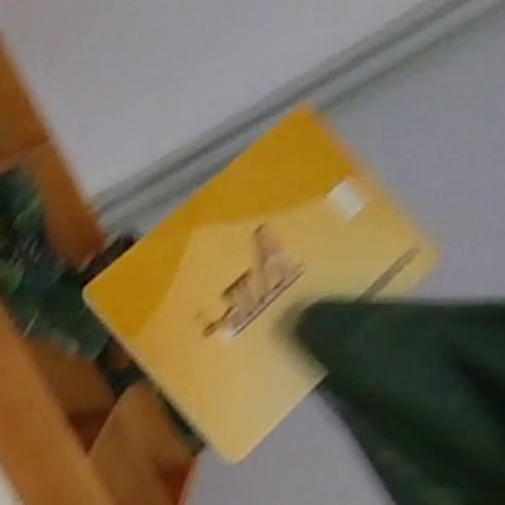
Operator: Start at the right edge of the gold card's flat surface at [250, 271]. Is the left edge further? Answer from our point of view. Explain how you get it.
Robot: Normal (right, down, forward): (0.51, -0.41, -0.76)
Result: no
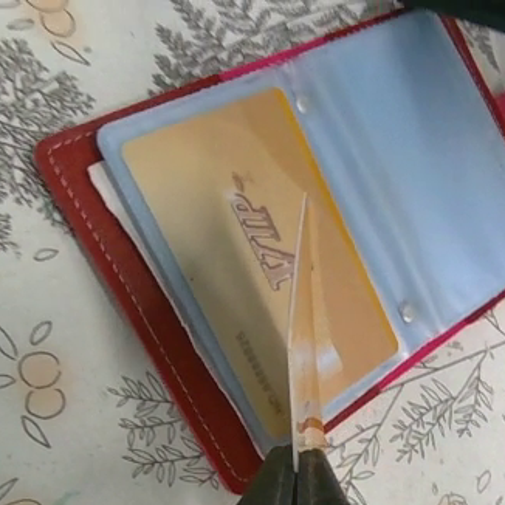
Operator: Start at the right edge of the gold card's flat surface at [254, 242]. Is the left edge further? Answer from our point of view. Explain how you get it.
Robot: Normal (right, down, forward): (0.42, -0.24, -0.87)
Result: no
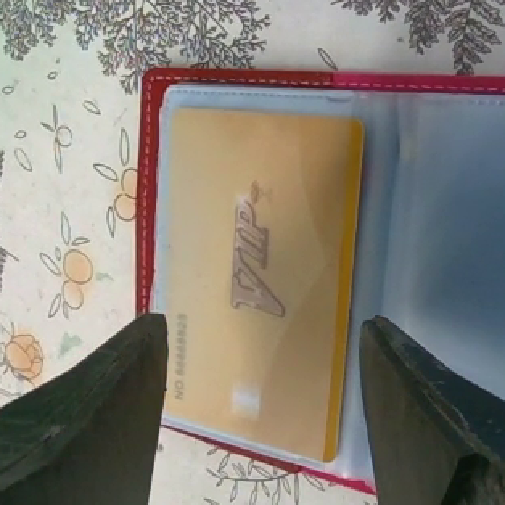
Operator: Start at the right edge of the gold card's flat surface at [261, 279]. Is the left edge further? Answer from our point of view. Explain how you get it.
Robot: Normal (right, down, forward): (-0.51, 0.14, -0.85)
Result: yes
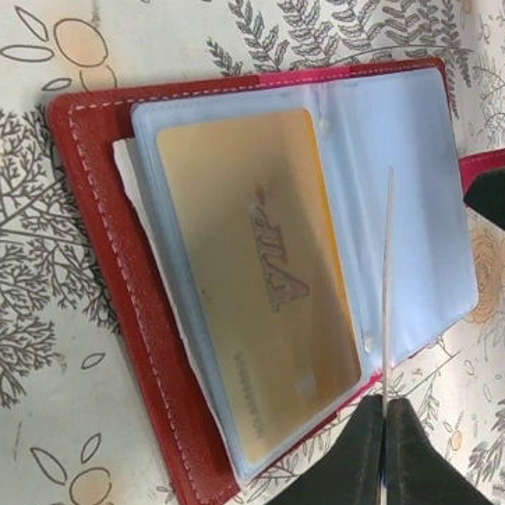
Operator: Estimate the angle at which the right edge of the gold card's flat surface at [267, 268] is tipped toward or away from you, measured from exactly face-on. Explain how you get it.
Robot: Normal (right, down, forward): (0.69, -0.02, -0.72)
Result: away from me by 45°
